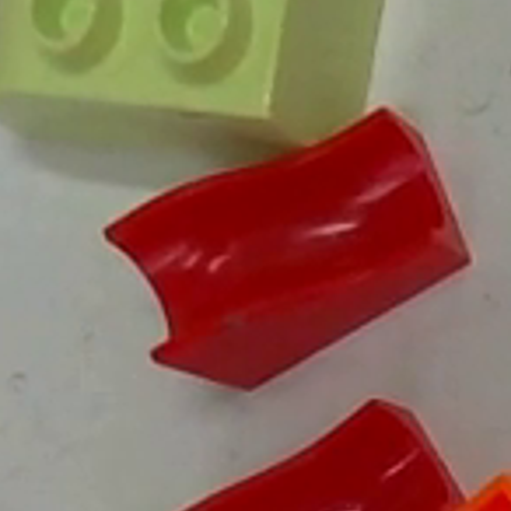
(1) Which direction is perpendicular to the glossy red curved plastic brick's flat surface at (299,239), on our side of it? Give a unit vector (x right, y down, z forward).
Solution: (-0.20, -0.25, -0.95)
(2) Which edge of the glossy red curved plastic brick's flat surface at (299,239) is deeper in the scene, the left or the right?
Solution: the left edge
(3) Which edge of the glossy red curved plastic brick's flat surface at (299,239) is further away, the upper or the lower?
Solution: the upper edge
